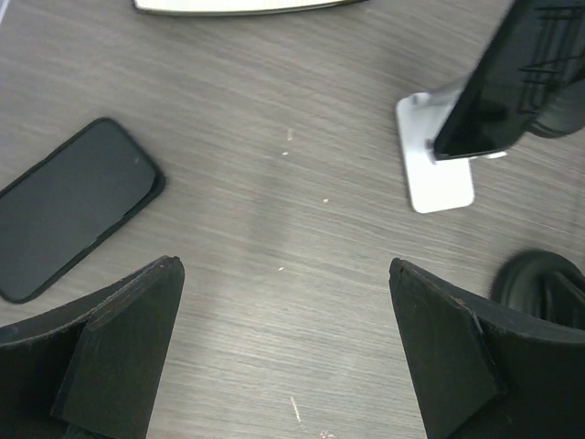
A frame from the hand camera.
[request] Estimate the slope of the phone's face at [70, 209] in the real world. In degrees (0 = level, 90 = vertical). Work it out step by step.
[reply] Normal (right, down, forward): (0.20, -0.02, -0.98)
Up: (0.19, -0.03, -0.98)
Result: 1°
